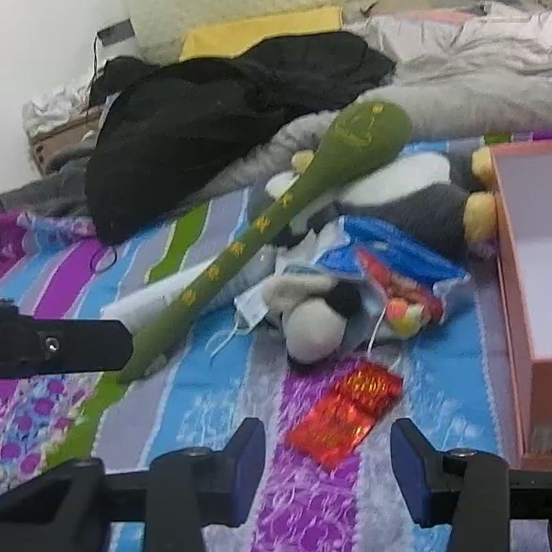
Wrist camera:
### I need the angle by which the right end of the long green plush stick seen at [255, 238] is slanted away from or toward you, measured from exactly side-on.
away from me by 6°

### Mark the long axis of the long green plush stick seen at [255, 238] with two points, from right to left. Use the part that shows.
[398, 105] and [119, 378]

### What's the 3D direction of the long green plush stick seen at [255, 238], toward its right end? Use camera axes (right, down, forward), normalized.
x=0.71, y=-0.70, z=0.06

